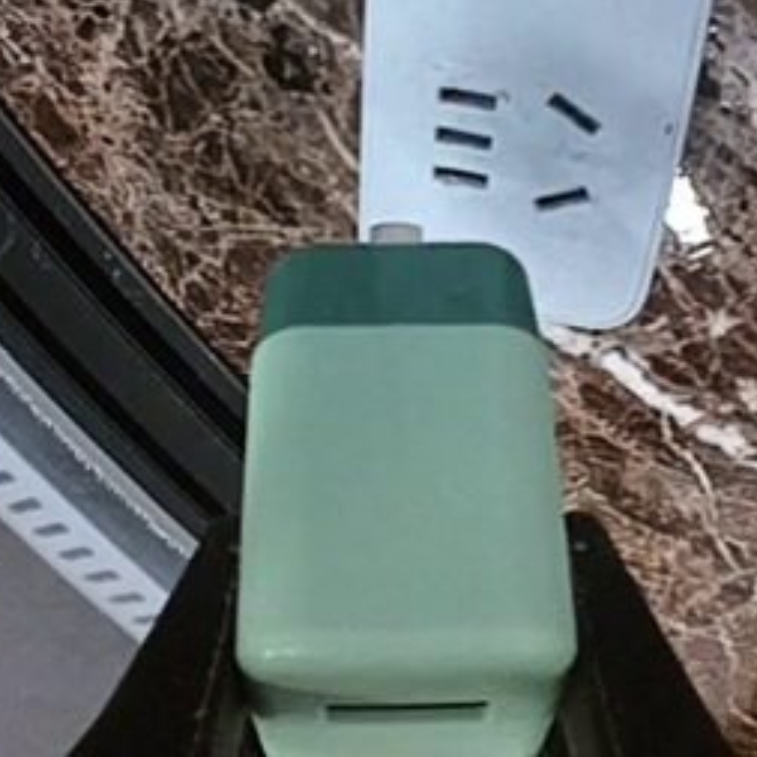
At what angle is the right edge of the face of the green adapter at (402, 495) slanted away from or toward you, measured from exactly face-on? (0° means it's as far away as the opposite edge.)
away from me by 3 degrees

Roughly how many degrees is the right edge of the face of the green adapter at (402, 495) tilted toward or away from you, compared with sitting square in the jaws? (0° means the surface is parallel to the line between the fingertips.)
away from me by 3 degrees

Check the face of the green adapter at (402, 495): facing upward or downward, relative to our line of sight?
upward

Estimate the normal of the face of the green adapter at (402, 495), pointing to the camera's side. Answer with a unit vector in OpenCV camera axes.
[0.03, -0.57, -0.82]

